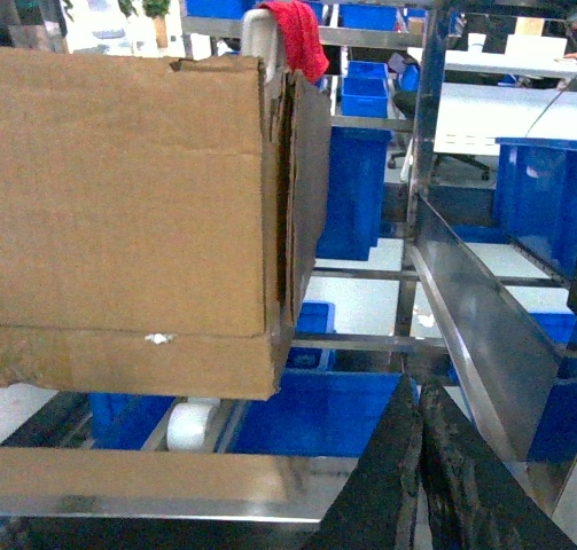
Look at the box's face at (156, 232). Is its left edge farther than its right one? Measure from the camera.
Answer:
Yes
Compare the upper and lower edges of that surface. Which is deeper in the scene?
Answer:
Lower
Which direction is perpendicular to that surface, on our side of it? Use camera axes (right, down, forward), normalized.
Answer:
[-0.15, 0.33, -0.93]
